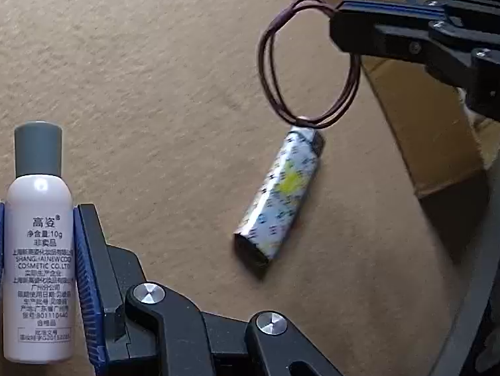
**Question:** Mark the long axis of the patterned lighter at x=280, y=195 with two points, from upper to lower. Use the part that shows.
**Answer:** x=308, y=127 and x=247, y=262

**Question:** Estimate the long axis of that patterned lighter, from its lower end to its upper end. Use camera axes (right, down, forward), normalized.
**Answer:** (0.39, -0.72, 0.58)

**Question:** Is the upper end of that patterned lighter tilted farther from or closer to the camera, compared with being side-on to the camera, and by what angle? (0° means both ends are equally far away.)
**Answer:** 37 deg farther

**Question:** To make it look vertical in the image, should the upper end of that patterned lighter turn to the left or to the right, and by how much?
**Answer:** Turn it 25 deg left

